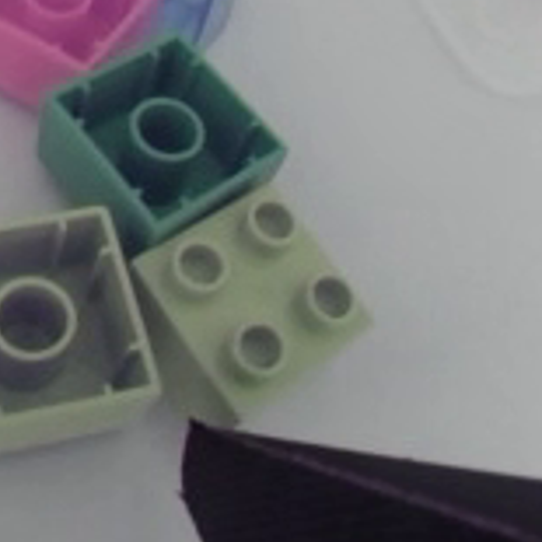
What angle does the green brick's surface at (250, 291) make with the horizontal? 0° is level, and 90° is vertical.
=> 2°
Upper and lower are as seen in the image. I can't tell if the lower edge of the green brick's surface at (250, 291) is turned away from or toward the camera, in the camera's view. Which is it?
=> toward
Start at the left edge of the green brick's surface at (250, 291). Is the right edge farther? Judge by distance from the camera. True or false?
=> true
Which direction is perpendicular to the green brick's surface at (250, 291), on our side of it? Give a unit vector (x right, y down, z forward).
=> [0.31, -0.44, -0.84]
